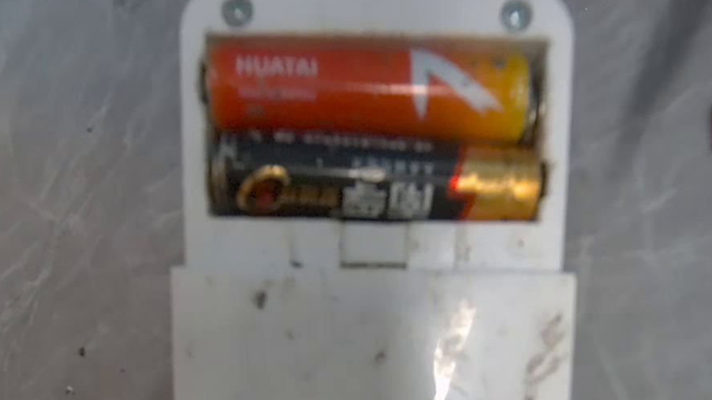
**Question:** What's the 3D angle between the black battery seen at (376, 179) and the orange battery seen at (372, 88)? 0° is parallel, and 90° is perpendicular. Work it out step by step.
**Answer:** Ends: right (543, 185); left (208, 174)
Axis, left to right (right, down, forward): x=1.00, y=0.02, z=-0.02
Other ends: right (538, 100); left (203, 76)
Other axis, left to right: x=1.00, y=0.05, z=-0.01
Result: 2 degrees

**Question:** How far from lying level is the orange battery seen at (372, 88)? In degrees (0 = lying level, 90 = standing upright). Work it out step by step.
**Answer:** Ends: right (538, 100); left (203, 76)
Axis, left to right (right, down, forward): x=1.00, y=0.05, z=-0.01
Up: x=-0.44, y=-0.21, z=-0.87
Result: 26 degrees

